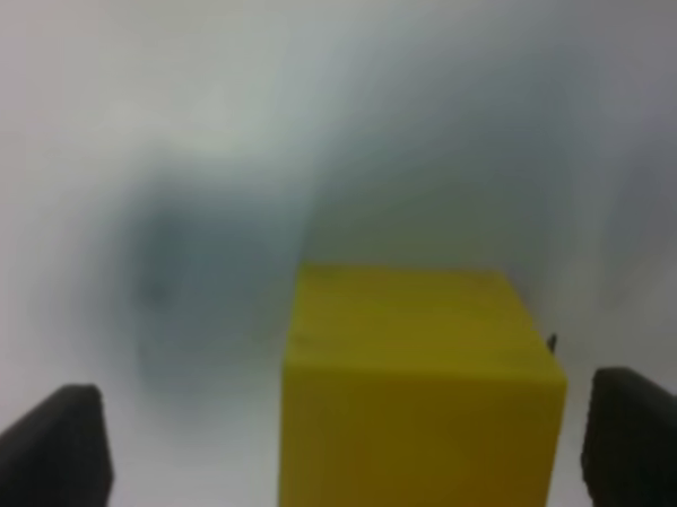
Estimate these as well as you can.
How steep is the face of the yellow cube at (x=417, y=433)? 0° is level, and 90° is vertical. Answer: 1 degree.
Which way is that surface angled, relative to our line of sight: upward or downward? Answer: Down.
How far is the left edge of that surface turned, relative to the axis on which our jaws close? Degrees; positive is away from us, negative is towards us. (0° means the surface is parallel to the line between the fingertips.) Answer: 3
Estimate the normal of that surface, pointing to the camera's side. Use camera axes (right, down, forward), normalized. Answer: x=0.00, y=0.29, z=-0.96
